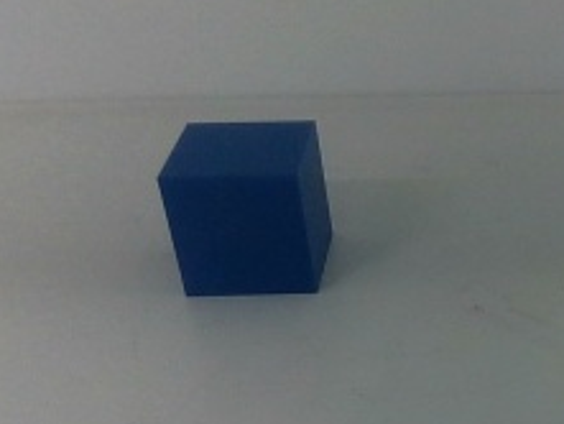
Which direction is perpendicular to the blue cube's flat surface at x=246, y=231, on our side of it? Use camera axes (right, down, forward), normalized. x=-0.13, y=0.53, z=-0.84
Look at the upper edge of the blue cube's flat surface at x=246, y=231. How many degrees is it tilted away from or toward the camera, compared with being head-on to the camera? 34° toward the camera
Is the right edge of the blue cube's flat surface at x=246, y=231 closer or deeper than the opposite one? Closer
